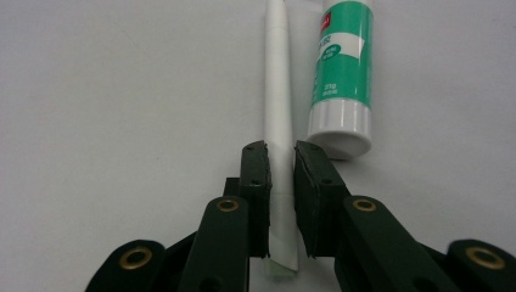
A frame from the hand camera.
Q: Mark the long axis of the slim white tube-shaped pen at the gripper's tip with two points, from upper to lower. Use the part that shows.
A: (274, 0) and (284, 274)
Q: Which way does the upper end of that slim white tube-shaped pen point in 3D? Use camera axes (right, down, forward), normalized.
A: [0.01, -0.88, 0.47]
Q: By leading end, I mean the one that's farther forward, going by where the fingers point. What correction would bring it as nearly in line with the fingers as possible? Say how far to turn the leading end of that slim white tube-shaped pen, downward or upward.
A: turn it downward by 44 deg
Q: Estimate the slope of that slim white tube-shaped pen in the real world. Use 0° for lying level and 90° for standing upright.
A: 2 deg
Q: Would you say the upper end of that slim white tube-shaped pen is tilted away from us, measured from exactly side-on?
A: yes
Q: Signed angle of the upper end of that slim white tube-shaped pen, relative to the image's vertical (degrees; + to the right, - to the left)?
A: -2
